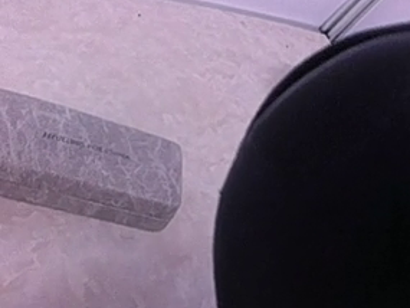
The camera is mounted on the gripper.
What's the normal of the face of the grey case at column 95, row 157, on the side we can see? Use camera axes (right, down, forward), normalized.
(0.47, -0.64, -0.60)

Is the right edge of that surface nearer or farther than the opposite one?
Farther

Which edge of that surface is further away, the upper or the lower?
Upper

